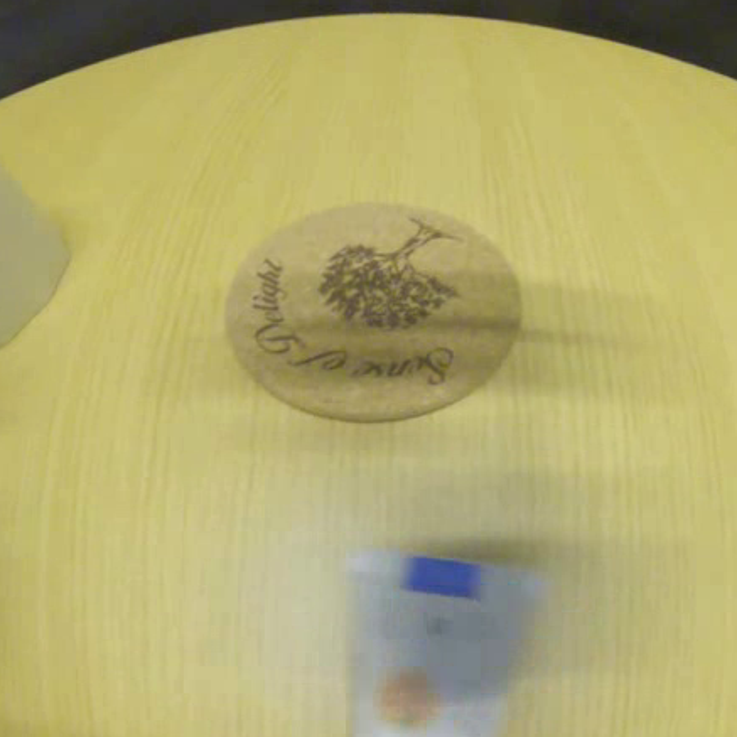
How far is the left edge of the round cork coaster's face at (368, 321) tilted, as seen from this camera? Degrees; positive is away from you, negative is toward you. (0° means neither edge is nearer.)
4
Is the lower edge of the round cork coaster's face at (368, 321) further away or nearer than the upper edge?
Nearer
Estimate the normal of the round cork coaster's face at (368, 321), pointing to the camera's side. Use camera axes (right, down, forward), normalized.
[-0.06, -0.47, -0.88]
